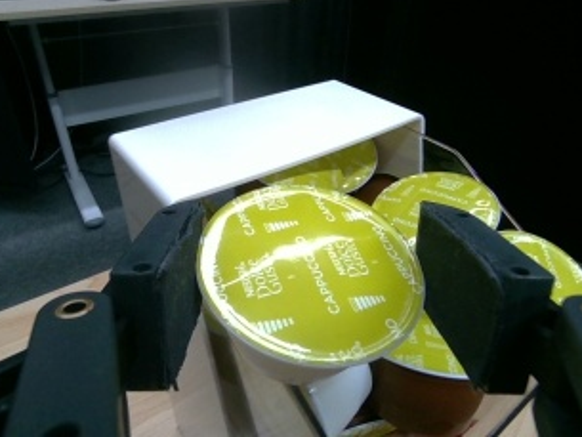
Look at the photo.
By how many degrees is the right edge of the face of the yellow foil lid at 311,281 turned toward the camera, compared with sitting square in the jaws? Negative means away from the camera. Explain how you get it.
Normal (right, down, forward): x=0.12, y=-0.67, z=-0.73
Line between the fingertips: x=1.00, y=0.00, z=0.05
Result: -5
